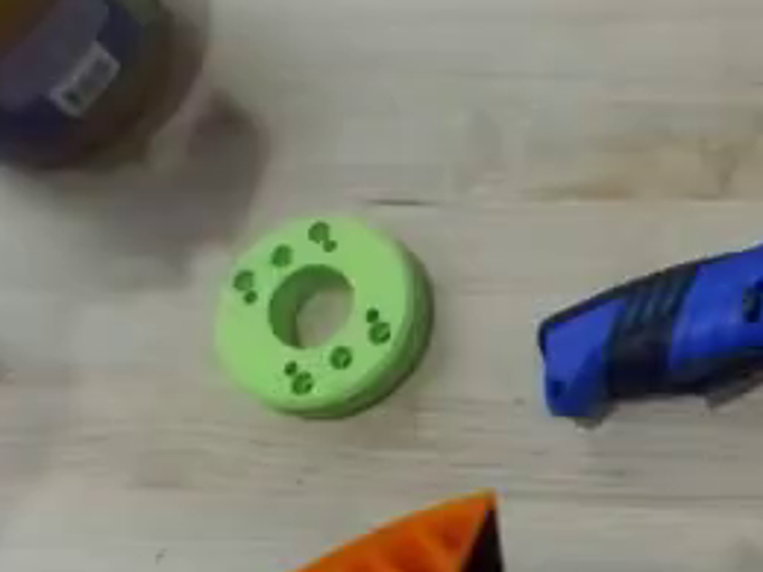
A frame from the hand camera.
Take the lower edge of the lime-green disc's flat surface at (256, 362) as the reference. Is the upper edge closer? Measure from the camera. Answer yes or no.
no

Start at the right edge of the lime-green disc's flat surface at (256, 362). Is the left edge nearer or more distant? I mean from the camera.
more distant

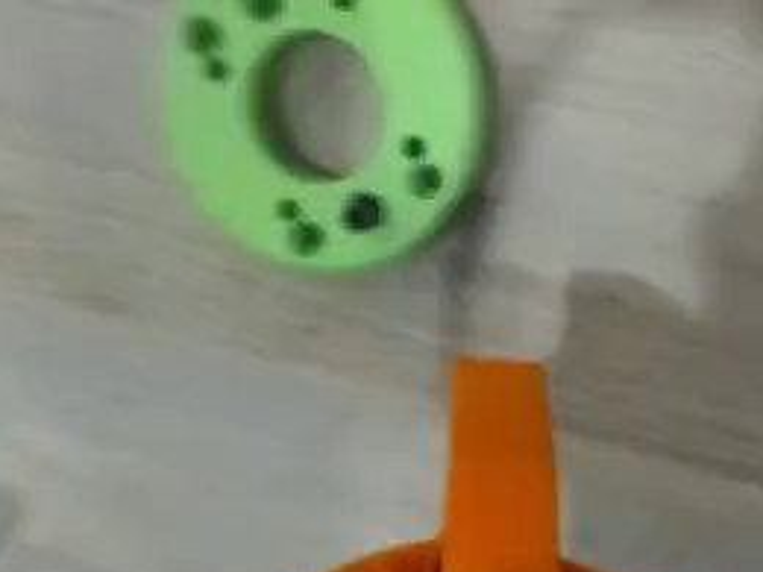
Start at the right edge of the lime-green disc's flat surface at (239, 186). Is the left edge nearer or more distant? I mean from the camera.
more distant

